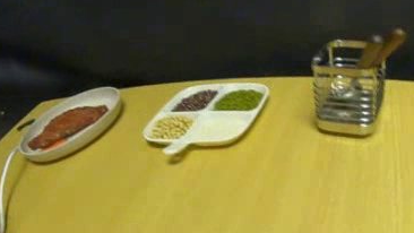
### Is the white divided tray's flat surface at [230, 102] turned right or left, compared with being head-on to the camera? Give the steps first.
Normal (right, down, forward): (-0.27, -0.81, -0.51)
Result: Left.

